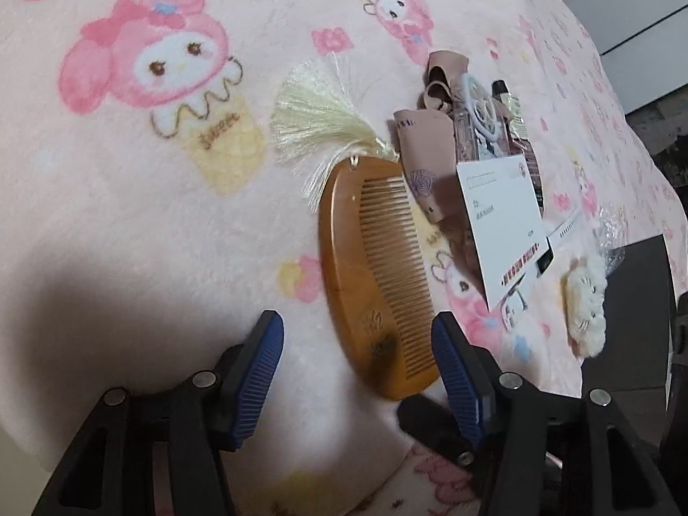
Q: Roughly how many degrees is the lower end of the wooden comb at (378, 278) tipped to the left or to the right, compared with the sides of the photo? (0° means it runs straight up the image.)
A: to the right by 9°
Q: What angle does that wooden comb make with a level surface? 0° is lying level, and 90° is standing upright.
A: 1°
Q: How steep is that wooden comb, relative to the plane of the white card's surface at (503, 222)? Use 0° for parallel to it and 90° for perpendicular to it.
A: 3°
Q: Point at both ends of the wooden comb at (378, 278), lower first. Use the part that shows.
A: (396, 400) and (358, 156)
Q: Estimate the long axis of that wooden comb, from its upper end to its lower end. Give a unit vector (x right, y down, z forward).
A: [0.15, 0.98, -0.10]
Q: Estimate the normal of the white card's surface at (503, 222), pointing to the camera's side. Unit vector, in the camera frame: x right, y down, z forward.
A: [0.60, -0.11, -0.79]
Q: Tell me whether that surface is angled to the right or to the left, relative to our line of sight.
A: to the right
